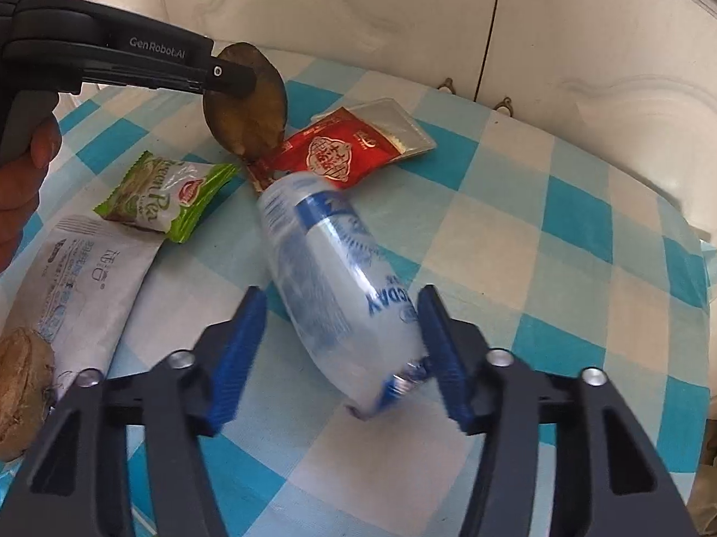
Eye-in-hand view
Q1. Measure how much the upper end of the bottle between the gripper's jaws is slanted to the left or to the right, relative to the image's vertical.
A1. 27° to the left

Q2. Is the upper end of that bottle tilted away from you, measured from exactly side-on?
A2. yep

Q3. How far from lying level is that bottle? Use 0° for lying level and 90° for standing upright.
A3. 7°

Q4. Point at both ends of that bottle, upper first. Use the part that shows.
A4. (285, 176) and (400, 400)

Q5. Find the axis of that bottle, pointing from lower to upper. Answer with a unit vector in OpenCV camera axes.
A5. (-0.45, -0.83, 0.32)

